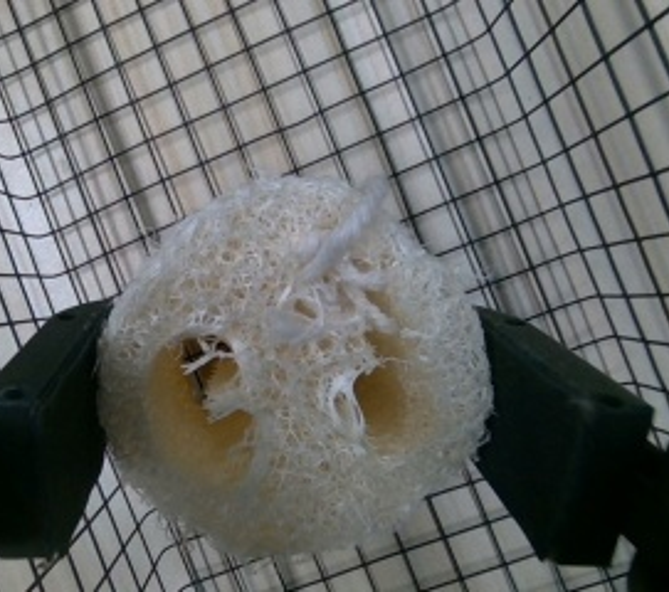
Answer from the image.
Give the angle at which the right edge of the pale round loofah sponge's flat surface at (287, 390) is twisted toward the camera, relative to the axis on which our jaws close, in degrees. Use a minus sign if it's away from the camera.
3
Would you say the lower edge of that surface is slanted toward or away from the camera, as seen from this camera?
Away
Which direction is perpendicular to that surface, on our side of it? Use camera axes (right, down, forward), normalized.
(0.15, 0.20, -0.97)
